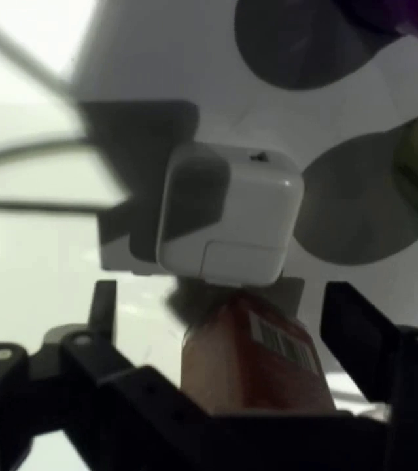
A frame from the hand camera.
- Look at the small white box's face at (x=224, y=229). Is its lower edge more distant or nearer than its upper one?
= More distant
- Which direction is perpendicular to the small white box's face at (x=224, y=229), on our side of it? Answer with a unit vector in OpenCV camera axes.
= (0.01, 0.43, -0.90)
